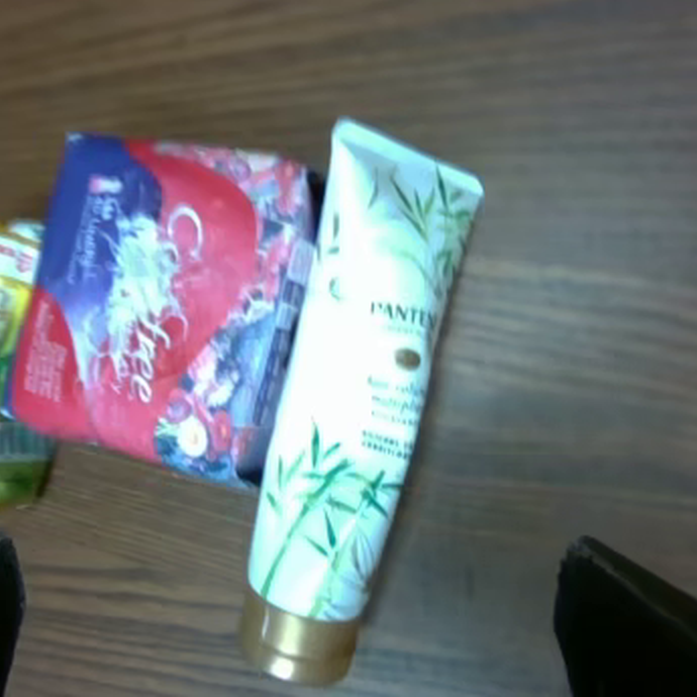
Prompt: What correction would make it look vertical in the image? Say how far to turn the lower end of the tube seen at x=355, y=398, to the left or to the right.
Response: turn it right by 13 degrees

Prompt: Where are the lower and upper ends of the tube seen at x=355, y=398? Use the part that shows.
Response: x=289, y=680 and x=416, y=132

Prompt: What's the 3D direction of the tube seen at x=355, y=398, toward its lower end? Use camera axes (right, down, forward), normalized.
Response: [-0.23, 0.97, -0.02]

